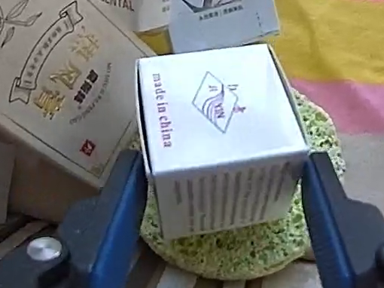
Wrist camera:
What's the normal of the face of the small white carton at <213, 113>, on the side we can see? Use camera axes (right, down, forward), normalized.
x=-0.02, y=-0.56, z=-0.83
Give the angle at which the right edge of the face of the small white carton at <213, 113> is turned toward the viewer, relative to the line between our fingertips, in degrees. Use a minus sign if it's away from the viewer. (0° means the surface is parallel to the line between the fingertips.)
-2
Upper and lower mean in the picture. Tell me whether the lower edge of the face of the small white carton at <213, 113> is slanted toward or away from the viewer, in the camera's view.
Toward
